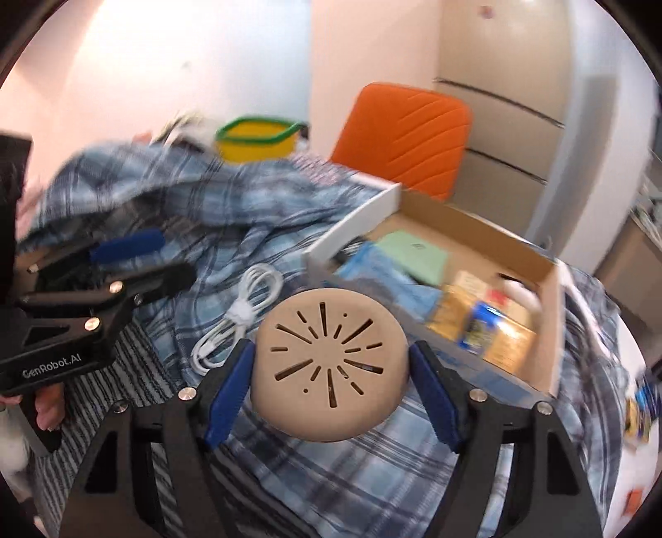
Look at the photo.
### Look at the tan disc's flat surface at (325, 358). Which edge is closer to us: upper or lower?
lower

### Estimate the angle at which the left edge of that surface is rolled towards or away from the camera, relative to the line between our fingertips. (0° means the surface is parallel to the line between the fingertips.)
away by 2 degrees

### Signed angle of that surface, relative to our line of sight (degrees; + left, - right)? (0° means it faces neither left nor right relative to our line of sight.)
3

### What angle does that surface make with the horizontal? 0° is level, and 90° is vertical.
4 degrees

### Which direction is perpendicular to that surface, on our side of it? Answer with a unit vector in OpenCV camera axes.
[-0.03, -0.68, -0.74]

